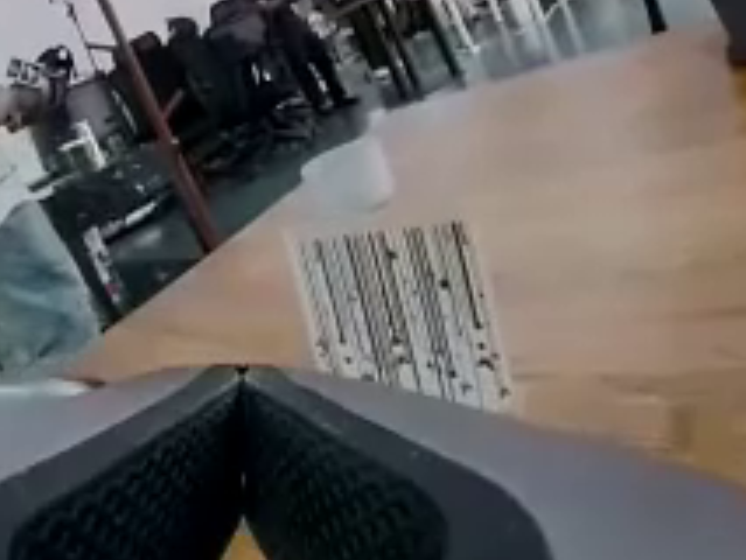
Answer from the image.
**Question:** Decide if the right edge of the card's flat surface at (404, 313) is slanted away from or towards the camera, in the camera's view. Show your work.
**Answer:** Normal (right, down, forward): x=-0.50, y=0.32, z=-0.80
Result: Towards.

